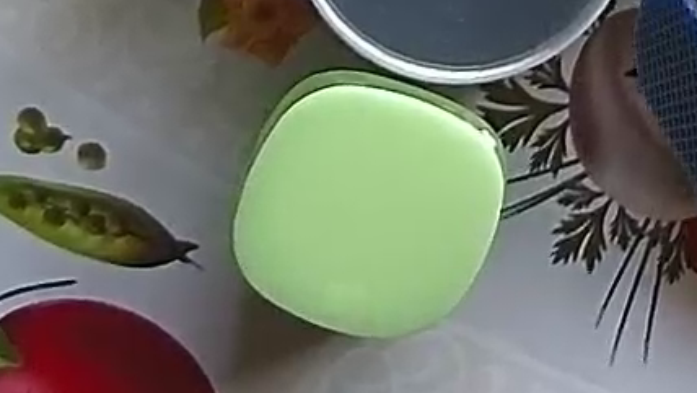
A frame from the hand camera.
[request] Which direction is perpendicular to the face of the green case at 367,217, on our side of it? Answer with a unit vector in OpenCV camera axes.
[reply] [-0.02, 0.08, -1.00]
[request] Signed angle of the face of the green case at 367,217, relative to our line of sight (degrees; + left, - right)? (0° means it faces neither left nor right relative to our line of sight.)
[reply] 0
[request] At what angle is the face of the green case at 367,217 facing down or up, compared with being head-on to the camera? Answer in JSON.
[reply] {"direction": "down", "degrees": 6}
